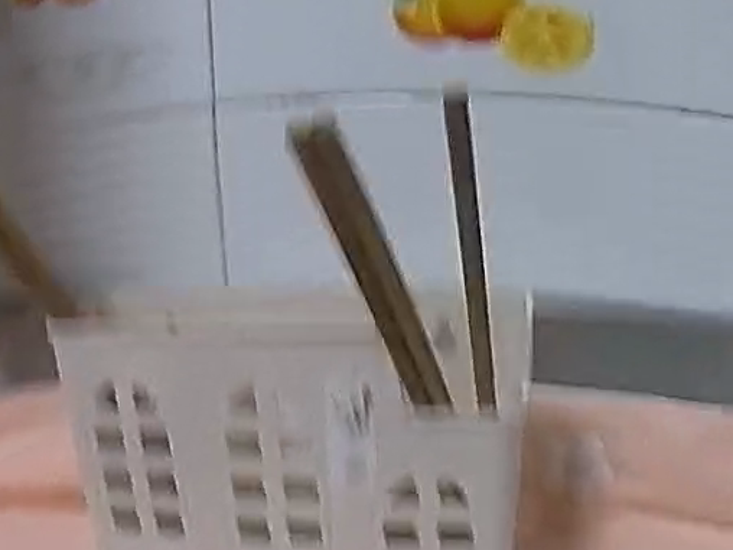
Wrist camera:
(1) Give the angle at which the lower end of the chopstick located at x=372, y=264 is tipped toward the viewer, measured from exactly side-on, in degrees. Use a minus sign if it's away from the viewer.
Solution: -38
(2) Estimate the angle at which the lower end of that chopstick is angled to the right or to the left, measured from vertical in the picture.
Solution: 24° right.
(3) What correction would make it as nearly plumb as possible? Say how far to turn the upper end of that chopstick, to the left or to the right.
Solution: Turn it 19° right.
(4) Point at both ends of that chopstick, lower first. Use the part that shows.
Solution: x=436, y=413 and x=305, y=118
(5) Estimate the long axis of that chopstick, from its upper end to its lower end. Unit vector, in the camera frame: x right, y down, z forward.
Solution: [0.32, 0.73, 0.60]
